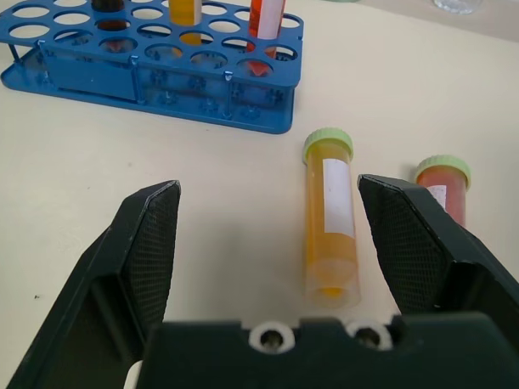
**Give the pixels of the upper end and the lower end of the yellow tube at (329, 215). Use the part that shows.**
(326, 128) and (332, 307)

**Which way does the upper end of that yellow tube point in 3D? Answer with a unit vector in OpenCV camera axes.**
(0.09, -0.82, 0.56)

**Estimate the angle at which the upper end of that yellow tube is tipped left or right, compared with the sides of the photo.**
2 degrees left

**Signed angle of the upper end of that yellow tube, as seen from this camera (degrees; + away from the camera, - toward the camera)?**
33

